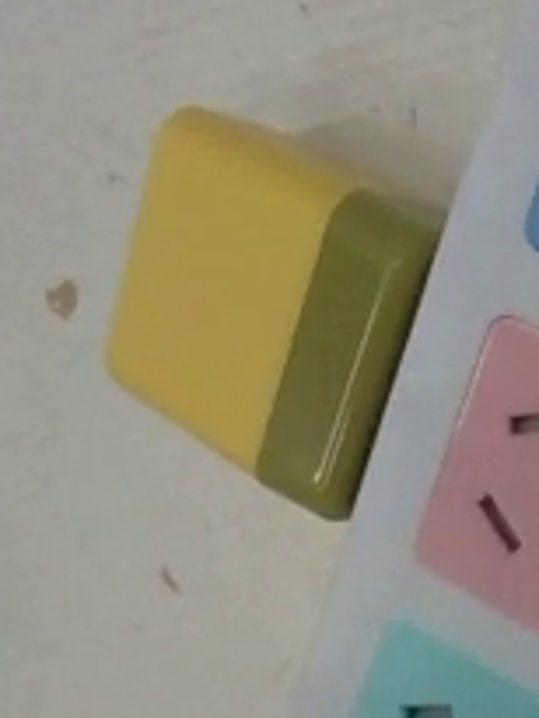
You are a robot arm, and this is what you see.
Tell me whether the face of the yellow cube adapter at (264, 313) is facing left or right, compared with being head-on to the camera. Left
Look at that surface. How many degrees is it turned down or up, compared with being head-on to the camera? 0°
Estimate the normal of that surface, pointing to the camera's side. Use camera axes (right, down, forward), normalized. [-0.64, 0.03, -0.77]
